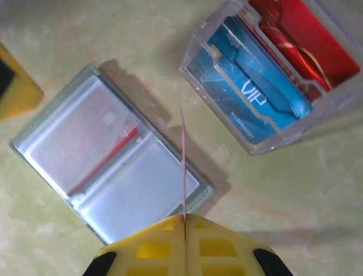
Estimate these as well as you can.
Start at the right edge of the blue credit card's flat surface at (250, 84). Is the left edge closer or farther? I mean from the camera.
farther
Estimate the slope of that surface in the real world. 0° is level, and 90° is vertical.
45 deg
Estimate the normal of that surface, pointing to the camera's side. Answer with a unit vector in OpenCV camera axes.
(-0.56, 0.43, -0.70)
